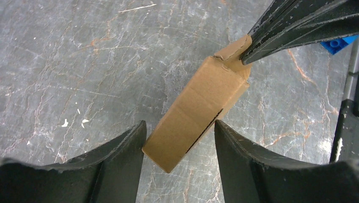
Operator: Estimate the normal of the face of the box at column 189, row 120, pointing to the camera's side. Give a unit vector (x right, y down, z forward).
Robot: x=-0.30, y=0.13, z=-0.94
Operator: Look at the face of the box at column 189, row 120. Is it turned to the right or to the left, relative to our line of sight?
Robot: left
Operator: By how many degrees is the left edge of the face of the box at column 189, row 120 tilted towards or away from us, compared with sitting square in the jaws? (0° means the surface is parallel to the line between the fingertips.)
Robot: 17 deg away
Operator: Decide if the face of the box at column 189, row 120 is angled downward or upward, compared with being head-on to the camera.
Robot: down
